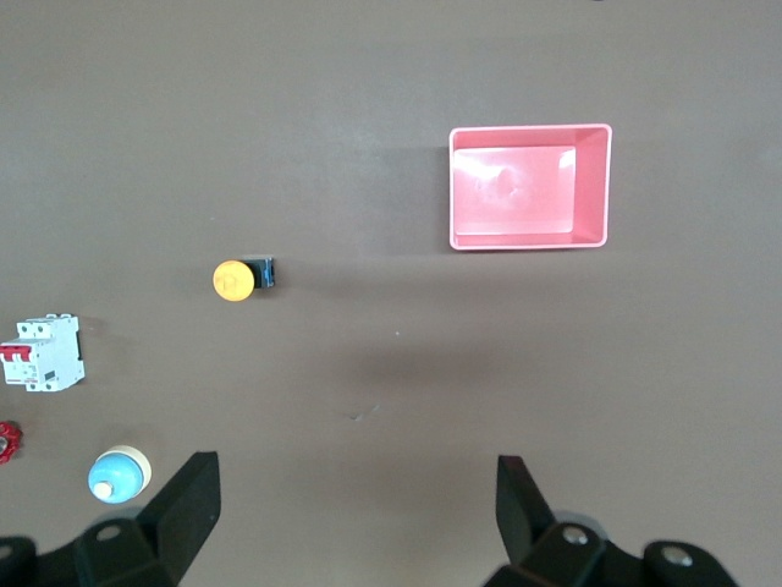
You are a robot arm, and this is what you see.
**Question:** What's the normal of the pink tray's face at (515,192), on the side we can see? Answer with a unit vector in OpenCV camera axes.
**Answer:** x=-0.03, y=0.17, z=-0.99

